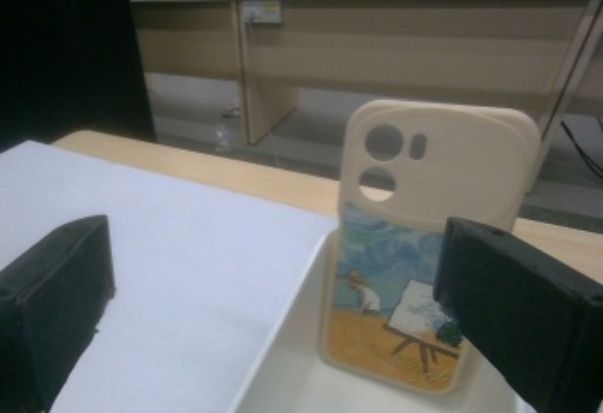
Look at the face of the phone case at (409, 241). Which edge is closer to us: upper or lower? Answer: Upper.
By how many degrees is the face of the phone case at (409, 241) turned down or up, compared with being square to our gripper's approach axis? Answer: Down by 6°.
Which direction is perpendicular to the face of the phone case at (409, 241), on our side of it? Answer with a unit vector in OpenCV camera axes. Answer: (-0.32, 0.36, -0.88)
